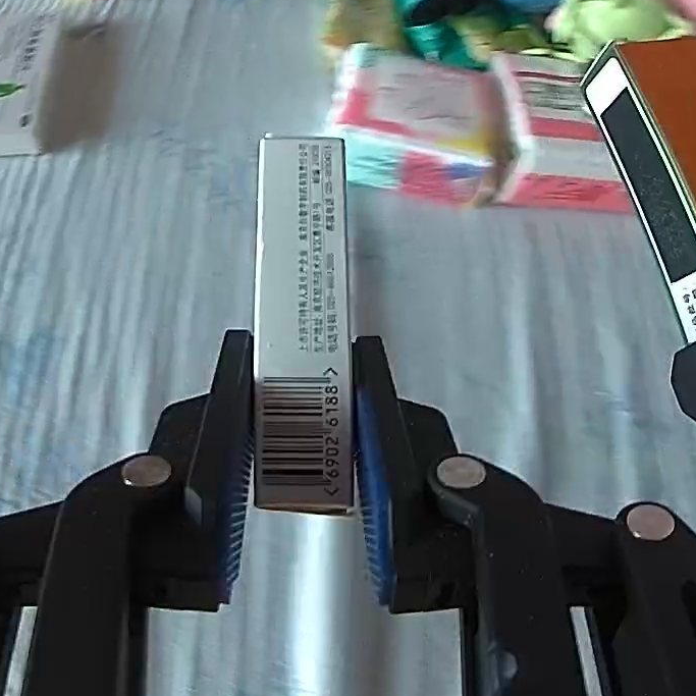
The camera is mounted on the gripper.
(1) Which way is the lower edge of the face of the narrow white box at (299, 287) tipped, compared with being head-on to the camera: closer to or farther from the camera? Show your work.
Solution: Normal (right, down, forward): (0.10, -0.24, -0.97)
Result: Closer to the camera
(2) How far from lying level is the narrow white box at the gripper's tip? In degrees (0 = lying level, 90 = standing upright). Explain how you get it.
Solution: Ends: lower (301, 517); upper (301, 135)
Axis, upper to lower (right, down, forward): (0.02, 0.97, -0.22)
Up: (0.10, -0.40, -0.91)
Result: 11°
